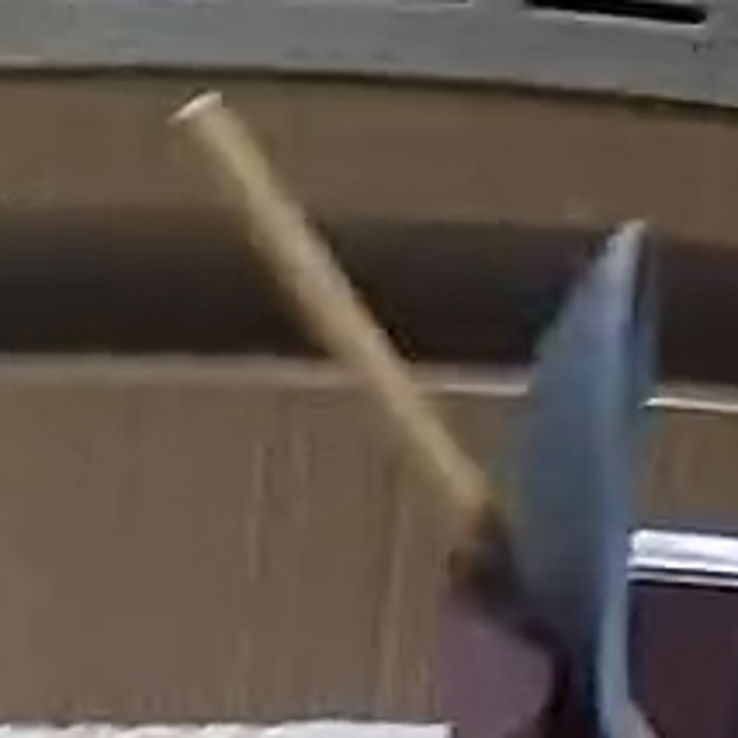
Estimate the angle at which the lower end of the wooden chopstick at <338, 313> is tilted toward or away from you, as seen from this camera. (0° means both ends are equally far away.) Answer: 7° away
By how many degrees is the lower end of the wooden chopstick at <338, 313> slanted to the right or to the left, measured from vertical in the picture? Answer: 34° right
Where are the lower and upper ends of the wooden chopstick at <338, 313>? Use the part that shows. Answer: <488, 534> and <188, 95>
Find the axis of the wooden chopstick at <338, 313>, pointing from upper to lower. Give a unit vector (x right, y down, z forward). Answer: (0.56, 0.82, 0.15)
